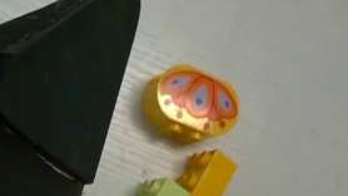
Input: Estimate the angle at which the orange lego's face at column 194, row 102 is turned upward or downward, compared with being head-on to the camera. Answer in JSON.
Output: {"direction": "up", "degrees": 9}
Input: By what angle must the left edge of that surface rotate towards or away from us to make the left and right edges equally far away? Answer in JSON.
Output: {"turn": "away", "degrees": 24}
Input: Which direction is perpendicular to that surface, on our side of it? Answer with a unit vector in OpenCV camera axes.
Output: x=0.37, y=-0.15, z=-0.92
